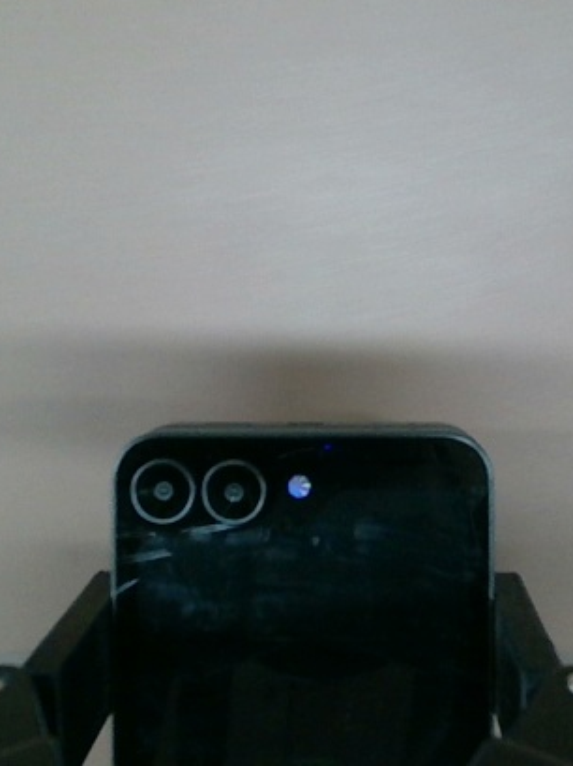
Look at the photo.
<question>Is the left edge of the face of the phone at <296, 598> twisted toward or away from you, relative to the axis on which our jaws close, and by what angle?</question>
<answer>toward me by 1°</answer>
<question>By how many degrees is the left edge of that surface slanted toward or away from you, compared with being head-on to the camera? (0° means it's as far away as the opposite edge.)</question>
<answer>away from me by 3°</answer>
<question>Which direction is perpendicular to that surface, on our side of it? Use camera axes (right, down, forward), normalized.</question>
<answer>x=-0.07, y=0.05, z=-1.00</answer>
